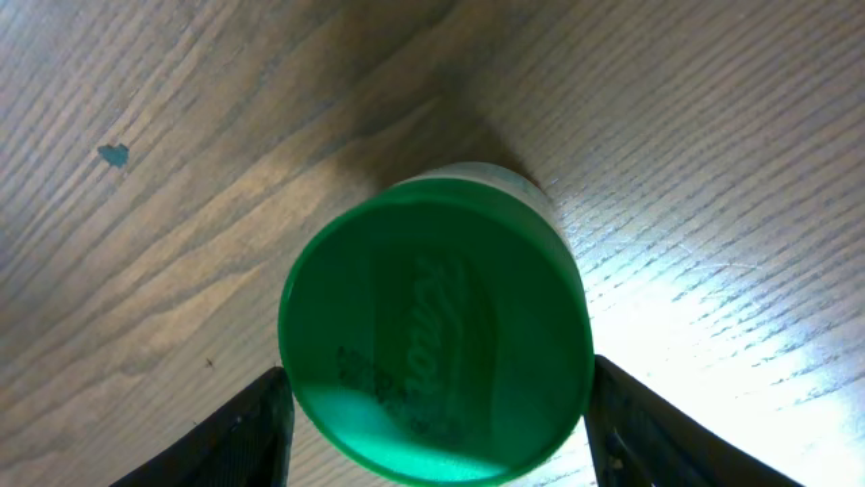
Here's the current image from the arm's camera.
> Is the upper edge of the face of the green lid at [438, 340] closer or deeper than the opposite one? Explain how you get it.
Normal (right, down, forward): [-0.15, 0.21, -0.97]
Result: closer
